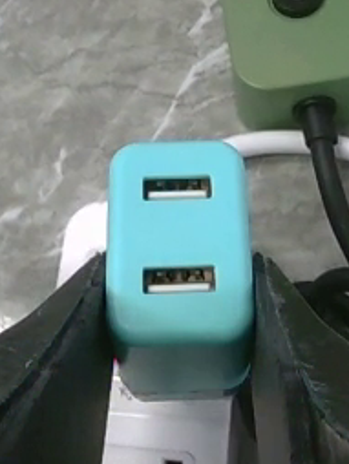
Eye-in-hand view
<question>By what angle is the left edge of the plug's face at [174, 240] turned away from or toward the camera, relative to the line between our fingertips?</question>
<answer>0 degrees.</answer>
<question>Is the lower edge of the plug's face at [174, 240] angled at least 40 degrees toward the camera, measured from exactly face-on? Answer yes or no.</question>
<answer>No.</answer>
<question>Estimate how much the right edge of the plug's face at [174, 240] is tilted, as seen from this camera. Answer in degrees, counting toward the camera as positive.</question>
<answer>3</answer>
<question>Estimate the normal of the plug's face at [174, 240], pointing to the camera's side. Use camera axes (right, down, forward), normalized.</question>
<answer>(-0.05, -0.28, -0.96)</answer>
